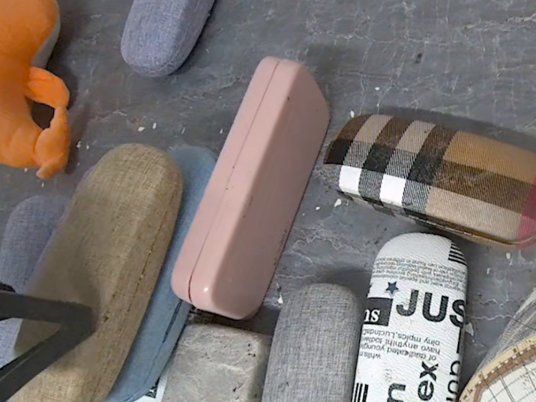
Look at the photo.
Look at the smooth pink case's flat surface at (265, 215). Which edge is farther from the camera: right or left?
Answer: The right edge
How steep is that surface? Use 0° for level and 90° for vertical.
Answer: 82 deg
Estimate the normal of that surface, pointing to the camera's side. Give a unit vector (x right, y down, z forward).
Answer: [0.82, 0.22, -0.53]
